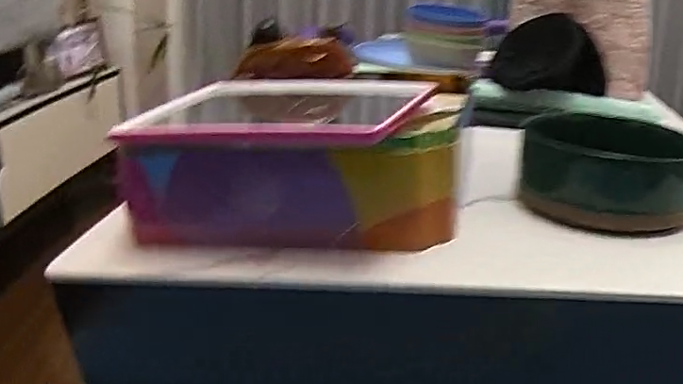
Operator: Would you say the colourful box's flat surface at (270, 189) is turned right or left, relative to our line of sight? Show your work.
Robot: Normal (right, down, forward): (-0.26, 0.38, -0.88)
Result: left
